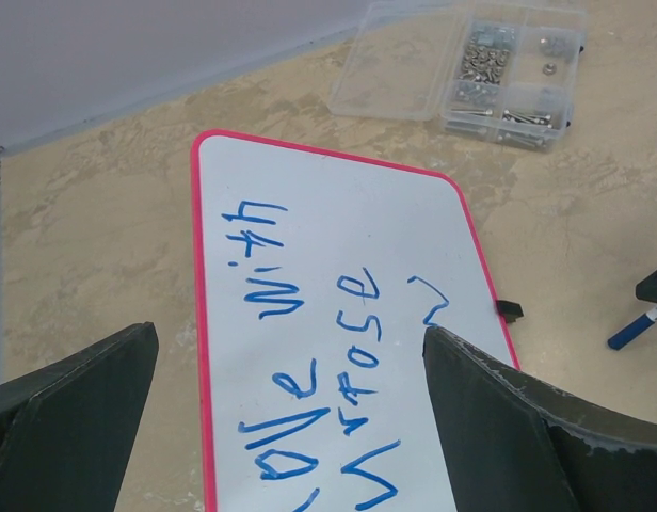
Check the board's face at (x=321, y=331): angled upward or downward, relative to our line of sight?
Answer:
Up
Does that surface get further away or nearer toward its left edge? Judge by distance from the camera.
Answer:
Nearer
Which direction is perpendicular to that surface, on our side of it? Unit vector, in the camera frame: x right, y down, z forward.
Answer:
x=0.46, y=-0.44, z=-0.77
